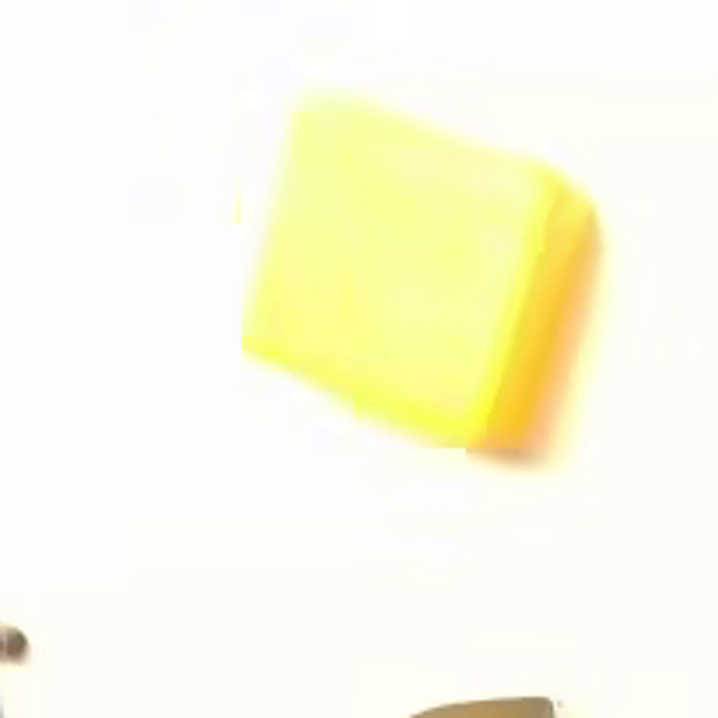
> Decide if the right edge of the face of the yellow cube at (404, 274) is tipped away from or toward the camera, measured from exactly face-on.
toward
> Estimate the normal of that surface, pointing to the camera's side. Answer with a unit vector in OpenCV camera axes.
(-0.33, -0.05, -0.94)
